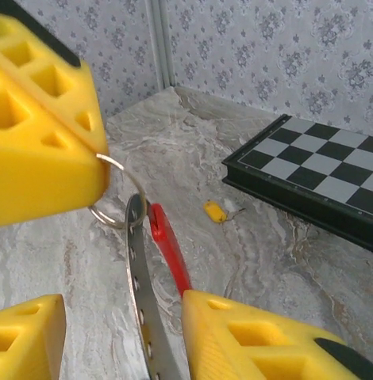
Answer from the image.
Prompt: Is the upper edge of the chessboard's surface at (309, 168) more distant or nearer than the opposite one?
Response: more distant

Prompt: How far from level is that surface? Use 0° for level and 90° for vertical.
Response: 0 degrees

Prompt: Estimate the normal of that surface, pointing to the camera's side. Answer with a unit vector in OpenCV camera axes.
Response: x=-0.09, y=-0.74, z=-0.66

